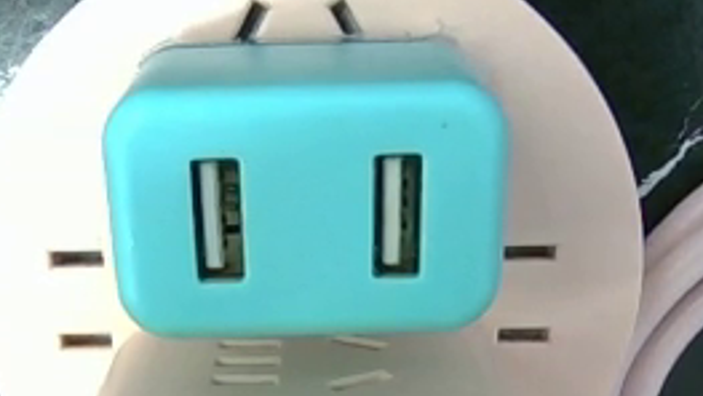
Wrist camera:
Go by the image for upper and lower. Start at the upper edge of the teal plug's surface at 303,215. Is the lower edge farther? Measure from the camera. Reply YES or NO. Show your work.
Normal (right, down, forward): x=0.11, y=0.18, z=-0.98
Result: YES
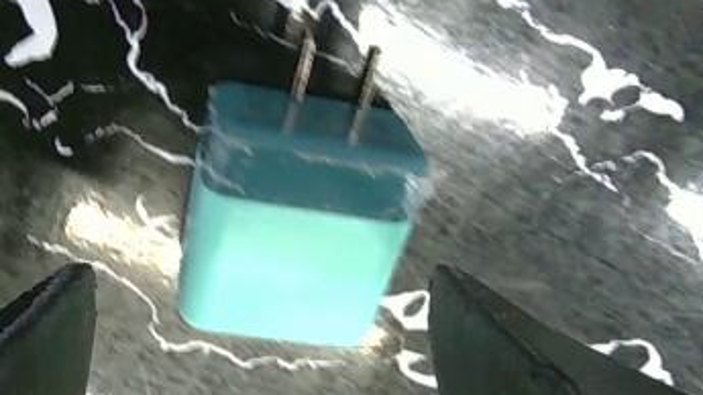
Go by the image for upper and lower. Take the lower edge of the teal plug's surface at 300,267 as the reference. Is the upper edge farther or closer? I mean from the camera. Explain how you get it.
Normal (right, down, forward): x=0.19, y=0.53, z=-0.83
Result: Closer.
